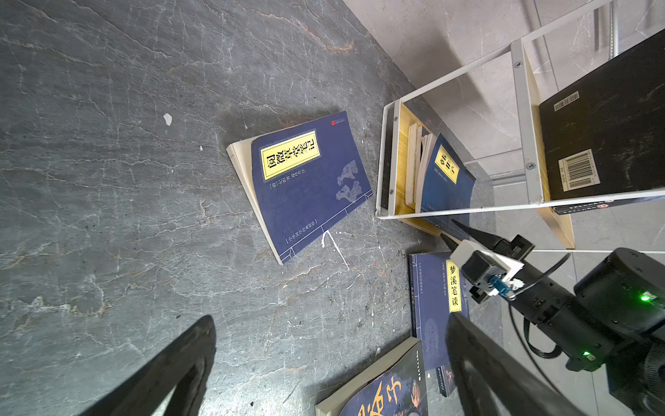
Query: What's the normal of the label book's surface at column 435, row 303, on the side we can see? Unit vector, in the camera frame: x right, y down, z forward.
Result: [0.43, -0.10, -0.90]
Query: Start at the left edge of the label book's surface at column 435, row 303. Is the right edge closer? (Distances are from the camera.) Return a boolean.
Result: false
